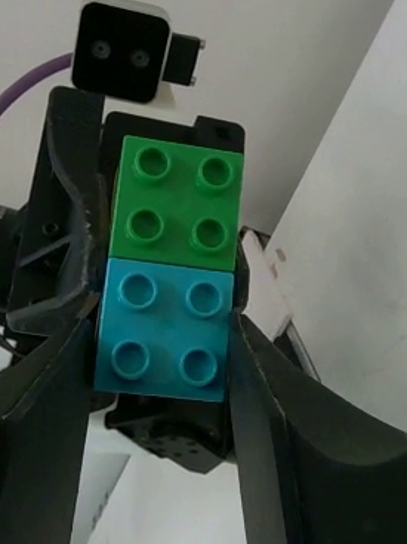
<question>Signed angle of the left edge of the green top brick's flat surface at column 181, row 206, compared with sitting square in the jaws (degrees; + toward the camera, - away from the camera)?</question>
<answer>4</answer>
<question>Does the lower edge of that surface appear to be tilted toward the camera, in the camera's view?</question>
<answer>yes</answer>
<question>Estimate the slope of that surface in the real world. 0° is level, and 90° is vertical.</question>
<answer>75°</answer>
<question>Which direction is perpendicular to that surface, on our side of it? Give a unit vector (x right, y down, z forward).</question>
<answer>x=0.09, y=-0.19, z=-0.98</answer>
